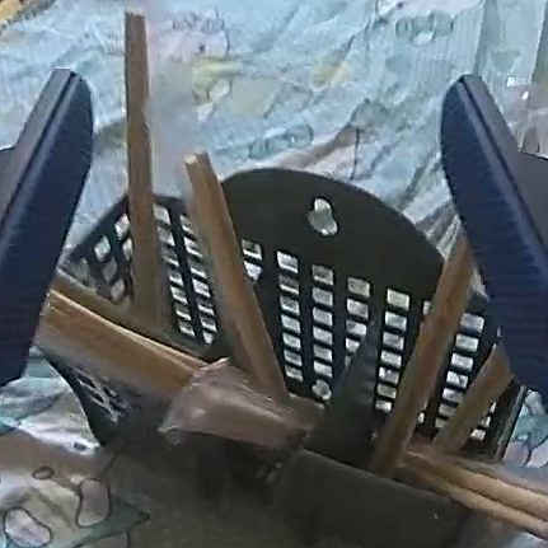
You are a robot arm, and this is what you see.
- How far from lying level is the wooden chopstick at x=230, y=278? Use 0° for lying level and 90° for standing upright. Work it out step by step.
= Ends: upper x=194, y=153; lower x=268, y=401
Axis, lower to upper (right, down, forward): x=-0.20, y=-0.80, z=-0.56
Up: x=-0.06, y=-0.57, z=-0.82
Result: 69°
